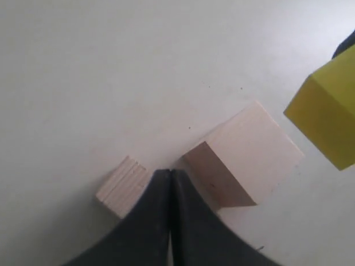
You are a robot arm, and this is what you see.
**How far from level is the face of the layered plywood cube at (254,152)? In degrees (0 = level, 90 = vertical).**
2°.

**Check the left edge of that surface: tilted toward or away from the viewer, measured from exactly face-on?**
Toward the viewer.

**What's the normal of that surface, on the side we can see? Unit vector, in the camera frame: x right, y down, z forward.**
(0.23, -0.28, -0.93)

